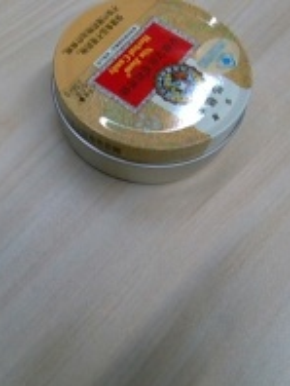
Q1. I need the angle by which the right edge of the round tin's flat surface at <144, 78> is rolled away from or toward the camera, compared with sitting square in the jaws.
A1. Away from the camera by 2°

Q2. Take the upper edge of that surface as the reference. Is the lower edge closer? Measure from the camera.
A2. Yes

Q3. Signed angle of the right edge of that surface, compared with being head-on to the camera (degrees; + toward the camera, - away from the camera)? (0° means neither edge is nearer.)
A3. -8

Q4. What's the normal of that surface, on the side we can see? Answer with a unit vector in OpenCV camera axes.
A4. (0.11, -0.46, -0.88)

